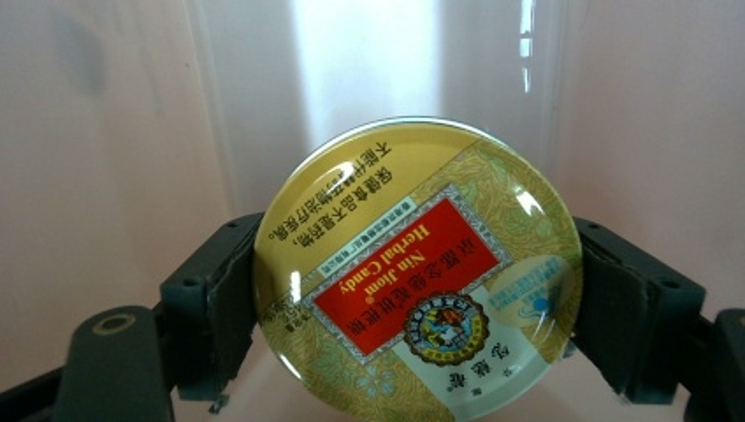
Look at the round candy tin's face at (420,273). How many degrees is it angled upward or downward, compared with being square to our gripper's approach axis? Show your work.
Normal (right, down, forward): x=-0.03, y=0.20, z=-0.98
Fingers: x=-0.01, y=-0.31, z=0.95
Result: 6 degrees up.
